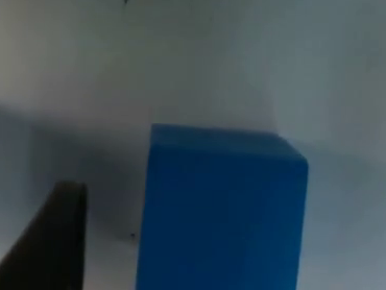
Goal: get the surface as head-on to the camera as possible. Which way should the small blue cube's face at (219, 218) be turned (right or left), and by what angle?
Turn it 5° left
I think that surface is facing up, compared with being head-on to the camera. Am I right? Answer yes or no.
No
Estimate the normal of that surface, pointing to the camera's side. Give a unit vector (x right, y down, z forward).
(0.05, 0.12, -0.99)
